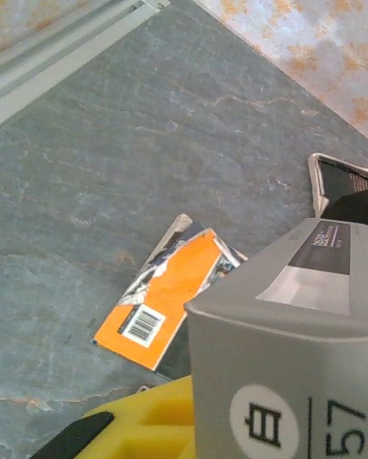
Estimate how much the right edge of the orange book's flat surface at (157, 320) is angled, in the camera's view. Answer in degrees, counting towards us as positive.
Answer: -8
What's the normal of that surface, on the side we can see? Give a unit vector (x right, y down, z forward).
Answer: (0.21, -0.32, -0.92)
